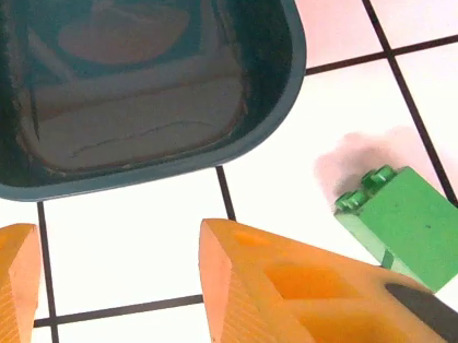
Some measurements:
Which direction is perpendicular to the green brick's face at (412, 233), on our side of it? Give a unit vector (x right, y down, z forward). [0.06, -0.11, -0.99]
